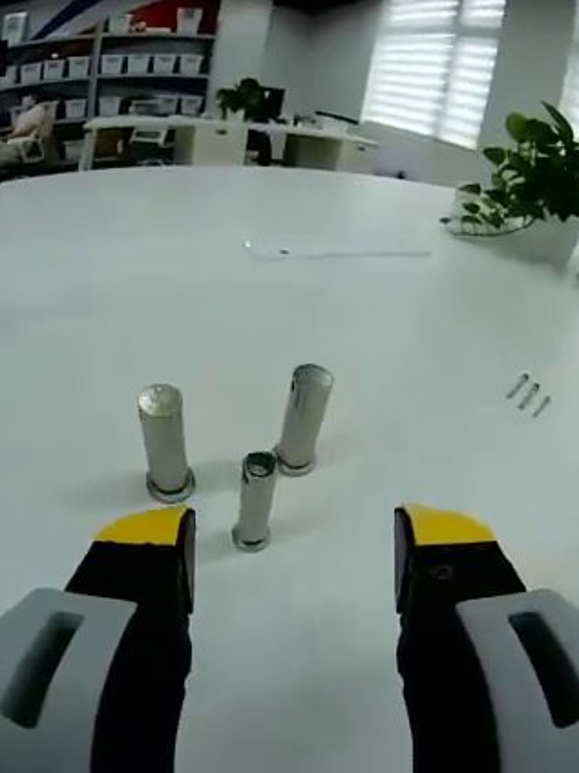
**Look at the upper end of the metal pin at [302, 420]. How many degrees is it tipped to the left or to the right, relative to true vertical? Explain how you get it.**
Ends: upper [315, 365]; lower [290, 475]
Axis, lower to upper (right, down, forward): x=0.14, y=-0.76, z=-0.63
Up: x=0.14, y=-0.74, z=-0.66
Result: 1 degree left

